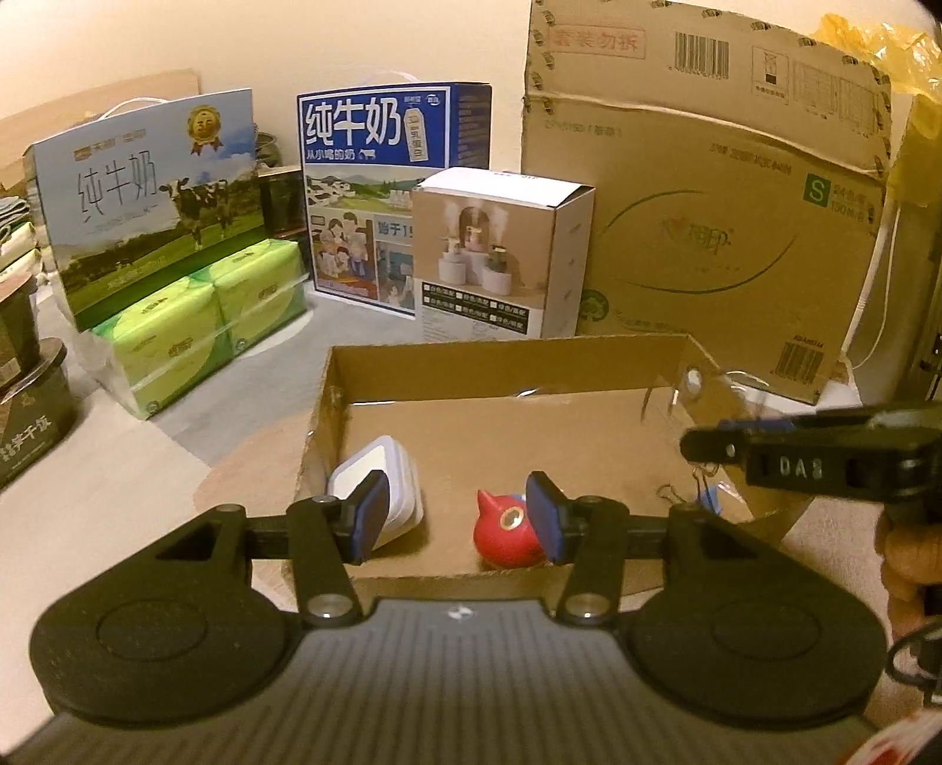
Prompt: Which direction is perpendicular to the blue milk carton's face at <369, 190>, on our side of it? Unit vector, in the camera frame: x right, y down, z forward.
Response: [-0.43, 0.52, -0.73]

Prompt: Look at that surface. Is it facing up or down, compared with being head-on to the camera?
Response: Down

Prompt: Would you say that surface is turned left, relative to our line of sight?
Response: Yes

